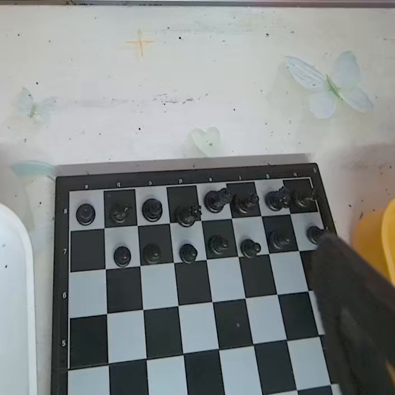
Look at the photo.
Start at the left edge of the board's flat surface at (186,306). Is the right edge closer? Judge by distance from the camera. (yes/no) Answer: No.
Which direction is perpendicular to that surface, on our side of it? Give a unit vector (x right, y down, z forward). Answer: x=0.27, y=-0.16, z=-0.95
